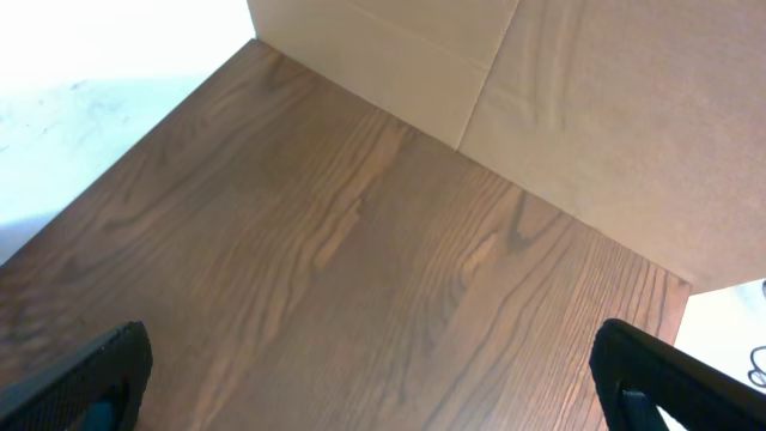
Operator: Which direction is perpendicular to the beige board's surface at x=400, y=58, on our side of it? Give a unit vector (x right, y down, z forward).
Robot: [-0.56, 0.75, -0.35]
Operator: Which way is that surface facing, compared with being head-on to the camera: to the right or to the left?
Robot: left
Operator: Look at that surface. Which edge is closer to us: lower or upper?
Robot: the upper edge
